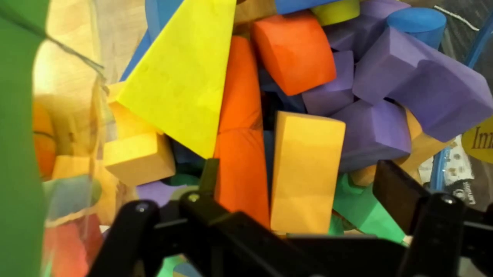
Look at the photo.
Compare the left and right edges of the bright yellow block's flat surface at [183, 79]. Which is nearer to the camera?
The left edge.
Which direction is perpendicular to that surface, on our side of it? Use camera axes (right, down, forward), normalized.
(0.43, 0.17, -0.89)
